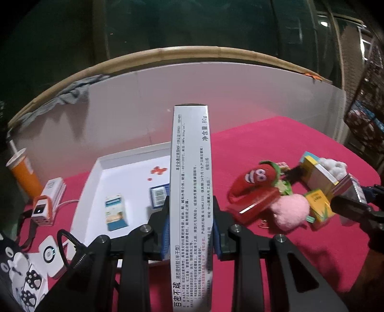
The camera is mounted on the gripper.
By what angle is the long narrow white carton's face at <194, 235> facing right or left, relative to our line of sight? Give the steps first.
Normal (right, down, forward): x=0.01, y=-0.40, z=-0.92
Result: Right by 1°
